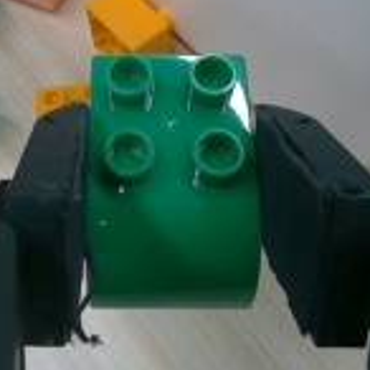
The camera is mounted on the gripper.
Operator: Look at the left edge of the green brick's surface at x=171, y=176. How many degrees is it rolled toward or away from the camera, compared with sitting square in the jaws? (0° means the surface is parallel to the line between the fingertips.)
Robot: Away from the camera by 4°
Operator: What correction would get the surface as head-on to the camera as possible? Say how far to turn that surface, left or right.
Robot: Turn it left by 1°
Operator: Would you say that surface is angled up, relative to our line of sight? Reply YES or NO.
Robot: YES
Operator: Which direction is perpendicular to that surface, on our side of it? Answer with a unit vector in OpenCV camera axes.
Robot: [0.04, -0.34, -0.94]
